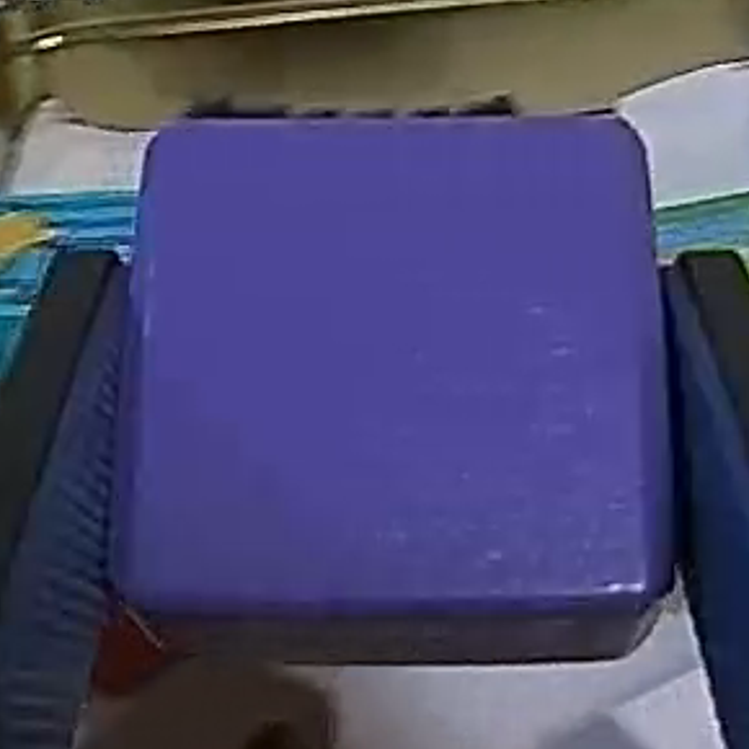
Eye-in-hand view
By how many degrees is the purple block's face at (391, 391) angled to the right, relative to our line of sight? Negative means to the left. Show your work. Normal (right, down, forward): x=-0.07, y=-0.26, z=-0.96
Result: -4
